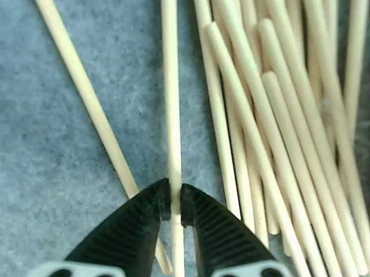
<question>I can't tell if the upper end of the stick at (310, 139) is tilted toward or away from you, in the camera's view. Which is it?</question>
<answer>Toward.</answer>
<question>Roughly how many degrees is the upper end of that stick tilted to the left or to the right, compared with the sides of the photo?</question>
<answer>17° left.</answer>
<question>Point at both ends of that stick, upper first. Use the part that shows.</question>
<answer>(272, 16) and (350, 275)</answer>
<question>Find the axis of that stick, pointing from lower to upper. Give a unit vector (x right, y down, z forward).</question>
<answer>x=-0.40, y=-0.88, z=-0.27</answer>
